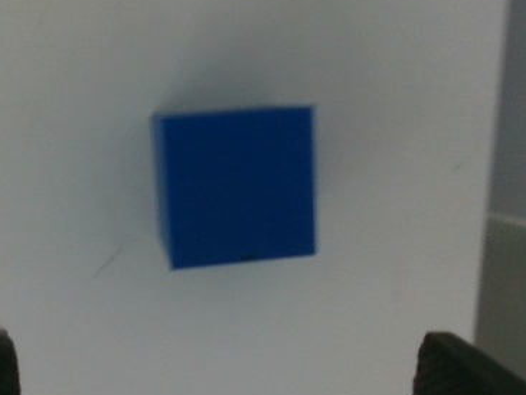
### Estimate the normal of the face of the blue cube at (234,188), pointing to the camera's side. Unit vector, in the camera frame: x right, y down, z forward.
(0.23, 0.12, -0.97)

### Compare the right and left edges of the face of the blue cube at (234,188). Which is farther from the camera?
right

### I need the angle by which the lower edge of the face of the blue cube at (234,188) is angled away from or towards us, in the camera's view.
away by 6°

